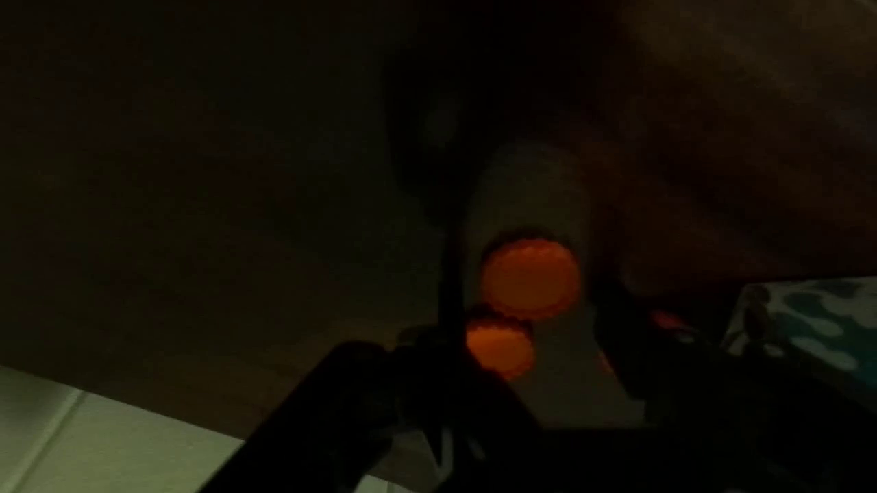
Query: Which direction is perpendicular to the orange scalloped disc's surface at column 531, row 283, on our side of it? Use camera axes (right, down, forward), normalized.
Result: x=-0.07, y=0.40, z=-0.91
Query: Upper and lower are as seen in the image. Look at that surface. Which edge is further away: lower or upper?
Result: the lower edge
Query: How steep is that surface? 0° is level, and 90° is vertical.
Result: 16 degrees
